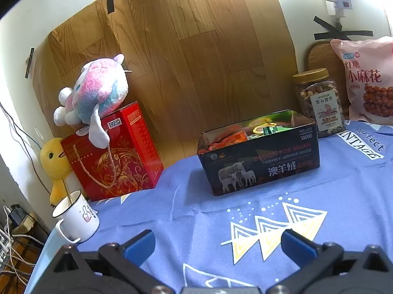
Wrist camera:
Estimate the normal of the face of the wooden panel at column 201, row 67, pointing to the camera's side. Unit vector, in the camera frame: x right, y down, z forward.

(-0.06, 0.43, -0.90)

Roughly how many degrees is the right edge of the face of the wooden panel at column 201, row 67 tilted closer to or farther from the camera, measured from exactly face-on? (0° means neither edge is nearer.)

Closer to the camera by 3 deg

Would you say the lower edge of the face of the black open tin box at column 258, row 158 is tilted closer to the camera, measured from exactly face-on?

No

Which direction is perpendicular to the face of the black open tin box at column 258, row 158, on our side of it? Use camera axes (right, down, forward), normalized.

(-0.07, 0.34, -0.94)

